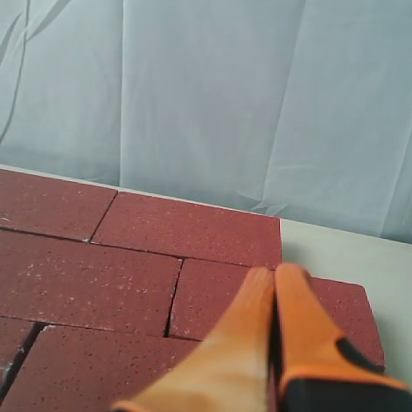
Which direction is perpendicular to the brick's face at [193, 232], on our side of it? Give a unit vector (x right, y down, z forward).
x=0.13, y=-0.81, z=-0.57
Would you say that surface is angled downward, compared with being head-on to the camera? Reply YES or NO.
NO
